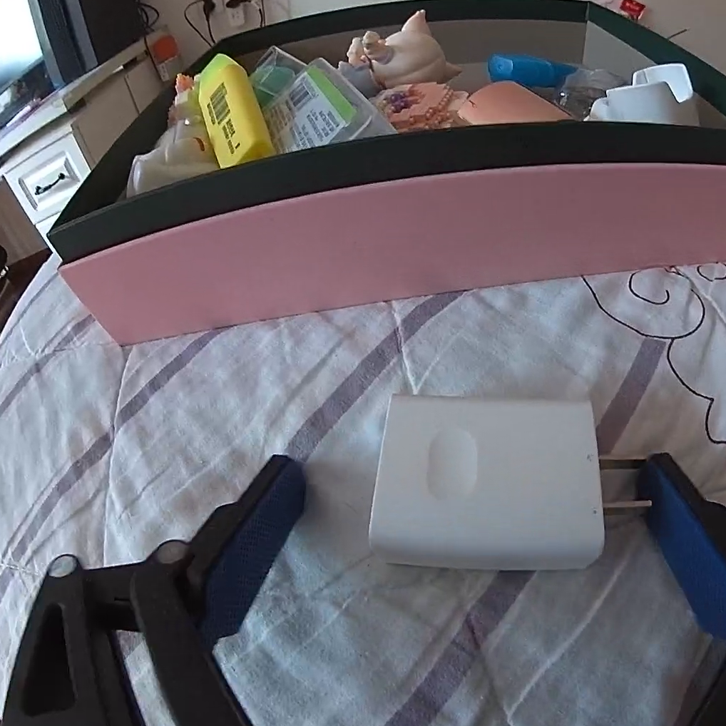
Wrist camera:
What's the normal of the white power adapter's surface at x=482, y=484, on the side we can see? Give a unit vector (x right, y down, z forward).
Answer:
(-0.21, -0.56, -0.80)
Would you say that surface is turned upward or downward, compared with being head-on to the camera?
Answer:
upward
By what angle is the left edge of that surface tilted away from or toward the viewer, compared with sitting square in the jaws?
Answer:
away from the viewer by 2 deg
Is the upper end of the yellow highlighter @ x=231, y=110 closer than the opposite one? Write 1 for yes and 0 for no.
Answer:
0
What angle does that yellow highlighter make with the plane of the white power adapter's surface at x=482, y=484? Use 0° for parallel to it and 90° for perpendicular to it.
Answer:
14 deg
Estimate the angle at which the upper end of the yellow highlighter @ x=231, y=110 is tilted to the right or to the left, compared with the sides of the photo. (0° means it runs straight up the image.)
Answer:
to the left by 20 deg
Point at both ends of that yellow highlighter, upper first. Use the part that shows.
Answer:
x=212, y=57 and x=252, y=164
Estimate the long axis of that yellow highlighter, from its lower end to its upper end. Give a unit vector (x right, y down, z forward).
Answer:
(-0.45, -0.81, 0.39)
